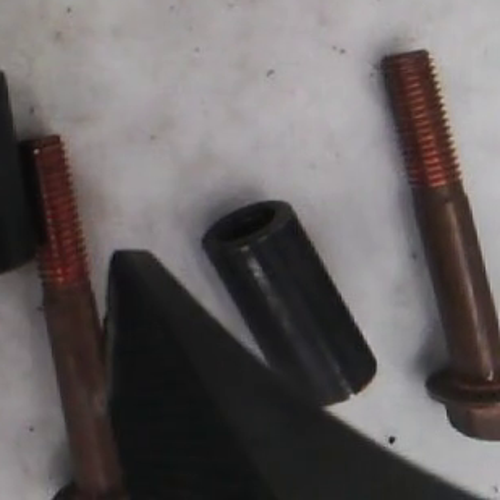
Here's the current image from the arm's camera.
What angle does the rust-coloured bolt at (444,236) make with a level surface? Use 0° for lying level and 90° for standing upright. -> 2°
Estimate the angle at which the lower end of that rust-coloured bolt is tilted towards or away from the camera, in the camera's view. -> away from the camera by 13°
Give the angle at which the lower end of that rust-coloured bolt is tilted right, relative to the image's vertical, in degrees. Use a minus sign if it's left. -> 9
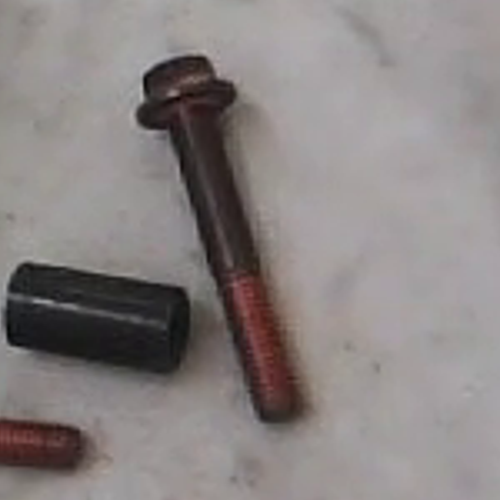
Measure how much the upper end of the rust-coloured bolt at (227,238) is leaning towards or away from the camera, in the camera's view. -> away from the camera by 14°
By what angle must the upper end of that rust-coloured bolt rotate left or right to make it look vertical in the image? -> turn it right by 18°
